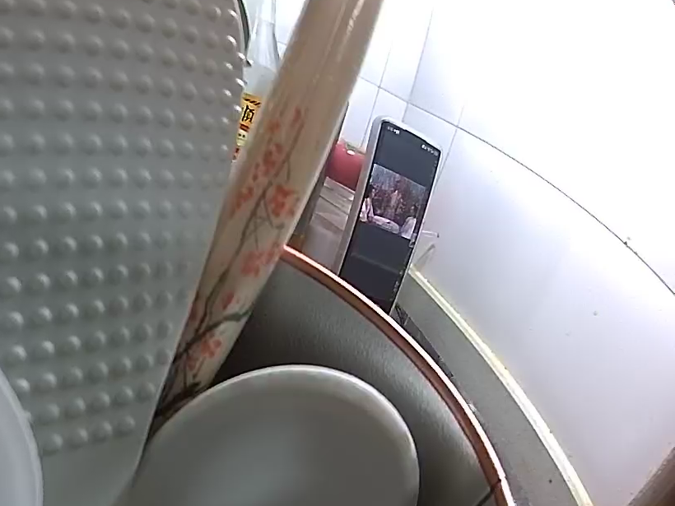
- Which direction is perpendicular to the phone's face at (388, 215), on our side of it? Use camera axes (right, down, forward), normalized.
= [0.54, 0.34, -0.77]
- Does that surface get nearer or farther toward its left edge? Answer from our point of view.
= nearer
